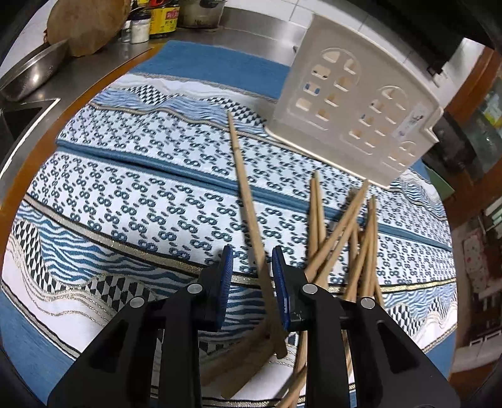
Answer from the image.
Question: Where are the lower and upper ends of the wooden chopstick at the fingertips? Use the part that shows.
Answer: (x=283, y=357) and (x=228, y=111)

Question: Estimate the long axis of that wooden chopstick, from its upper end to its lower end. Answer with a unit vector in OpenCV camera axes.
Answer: (0.20, 0.87, -0.46)

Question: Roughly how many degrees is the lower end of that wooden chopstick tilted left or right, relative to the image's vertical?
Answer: 13 degrees right

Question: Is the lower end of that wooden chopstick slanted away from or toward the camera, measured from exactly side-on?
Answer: toward the camera

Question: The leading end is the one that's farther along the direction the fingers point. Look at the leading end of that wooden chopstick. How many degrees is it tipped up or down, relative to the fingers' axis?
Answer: 46 degrees up

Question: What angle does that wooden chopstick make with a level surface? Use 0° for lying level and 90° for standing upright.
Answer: 2 degrees

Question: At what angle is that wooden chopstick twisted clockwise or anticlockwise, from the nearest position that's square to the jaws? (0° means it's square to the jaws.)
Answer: 16 degrees anticlockwise

